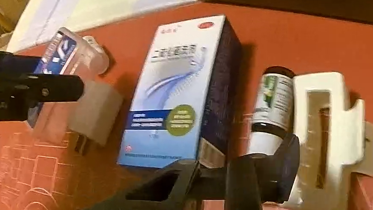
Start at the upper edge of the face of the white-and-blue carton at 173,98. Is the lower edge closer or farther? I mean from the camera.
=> closer
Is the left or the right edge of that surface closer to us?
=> right
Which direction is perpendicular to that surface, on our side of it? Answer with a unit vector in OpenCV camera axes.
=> x=-0.49, y=-0.46, z=-0.74
